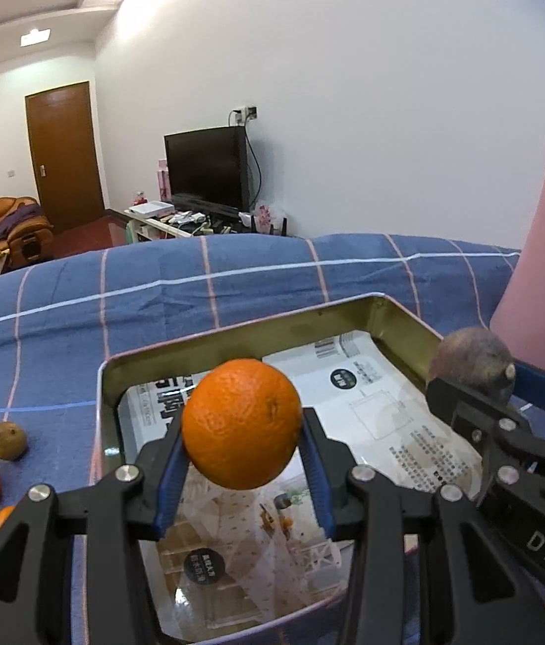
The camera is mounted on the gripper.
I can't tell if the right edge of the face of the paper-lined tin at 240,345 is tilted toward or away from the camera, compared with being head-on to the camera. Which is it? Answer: away
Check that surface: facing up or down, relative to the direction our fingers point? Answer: down
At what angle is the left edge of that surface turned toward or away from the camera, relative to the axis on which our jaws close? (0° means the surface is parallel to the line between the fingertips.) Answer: 20° toward
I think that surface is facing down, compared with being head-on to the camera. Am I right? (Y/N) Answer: Y
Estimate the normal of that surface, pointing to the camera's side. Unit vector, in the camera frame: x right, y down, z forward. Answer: [0.41, 0.60, -0.69]
